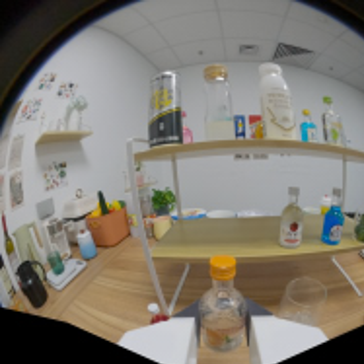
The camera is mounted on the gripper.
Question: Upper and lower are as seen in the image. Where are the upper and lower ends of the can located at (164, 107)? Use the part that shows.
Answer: (166, 72) and (166, 145)

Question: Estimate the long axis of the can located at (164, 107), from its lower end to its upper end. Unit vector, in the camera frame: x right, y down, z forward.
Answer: [-0.10, -0.99, -0.08]

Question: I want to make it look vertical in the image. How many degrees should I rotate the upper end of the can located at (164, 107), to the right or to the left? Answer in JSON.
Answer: {"turn": "none", "degrees": 0}

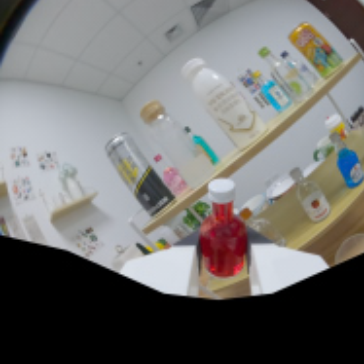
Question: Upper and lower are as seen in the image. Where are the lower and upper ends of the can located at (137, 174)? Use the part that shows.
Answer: (163, 207) and (113, 138)

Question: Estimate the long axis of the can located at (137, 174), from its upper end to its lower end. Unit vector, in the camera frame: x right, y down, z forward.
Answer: [0.64, 0.77, 0.00]

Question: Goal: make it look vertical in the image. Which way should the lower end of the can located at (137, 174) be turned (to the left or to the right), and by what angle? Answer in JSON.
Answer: {"turn": "left", "degrees": 36}

